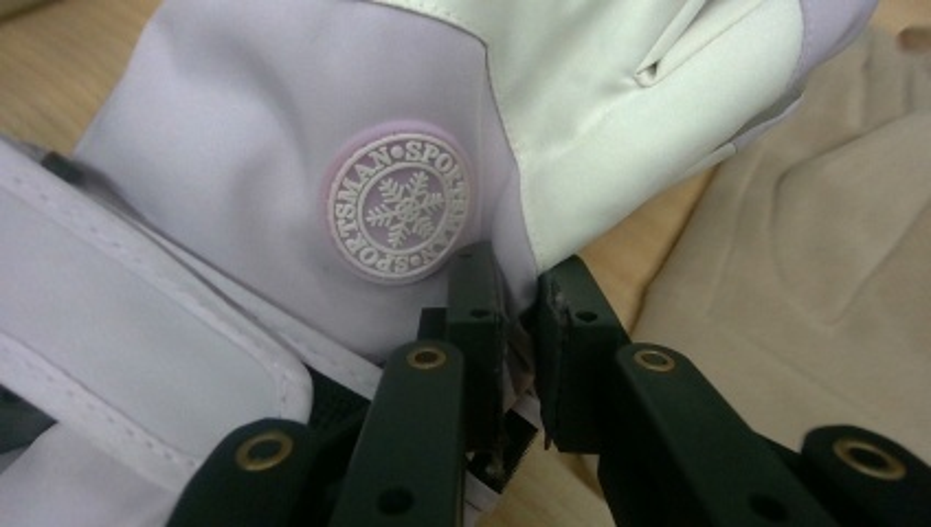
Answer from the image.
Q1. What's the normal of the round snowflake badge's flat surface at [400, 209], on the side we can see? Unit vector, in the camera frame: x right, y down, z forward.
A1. (0.23, 0.31, -0.92)

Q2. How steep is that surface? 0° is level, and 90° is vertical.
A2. 47°.

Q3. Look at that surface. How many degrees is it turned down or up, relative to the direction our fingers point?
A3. Down by 1°.

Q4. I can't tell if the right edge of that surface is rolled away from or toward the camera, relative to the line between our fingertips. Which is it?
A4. Away.

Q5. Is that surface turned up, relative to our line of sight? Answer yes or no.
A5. No.

